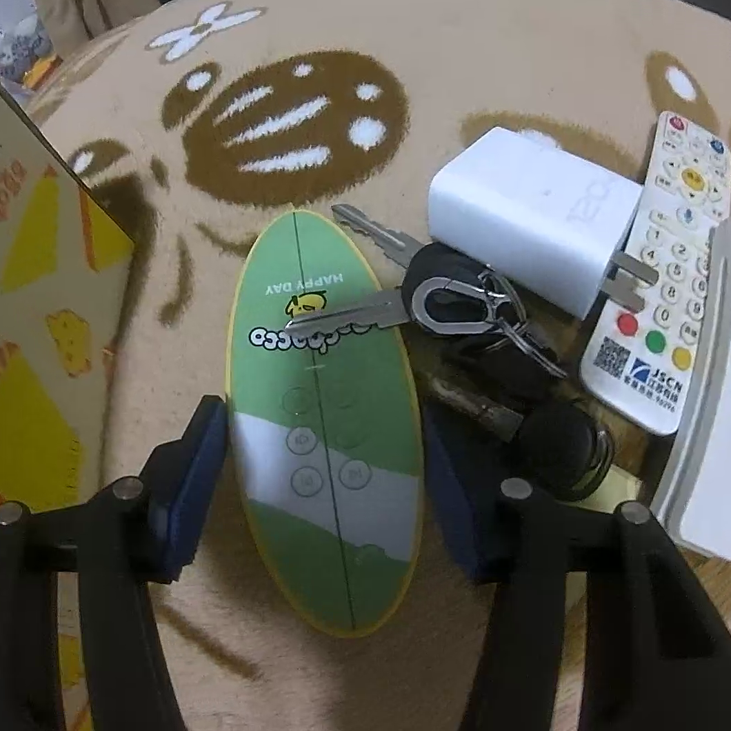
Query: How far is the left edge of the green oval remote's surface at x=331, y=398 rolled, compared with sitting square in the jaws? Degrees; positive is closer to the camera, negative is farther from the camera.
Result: -7
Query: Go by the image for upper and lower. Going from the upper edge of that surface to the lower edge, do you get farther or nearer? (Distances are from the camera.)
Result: Nearer
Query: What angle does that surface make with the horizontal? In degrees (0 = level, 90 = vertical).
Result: 9°
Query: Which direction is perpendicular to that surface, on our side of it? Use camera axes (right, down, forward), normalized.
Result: [-0.02, -0.38, -0.93]
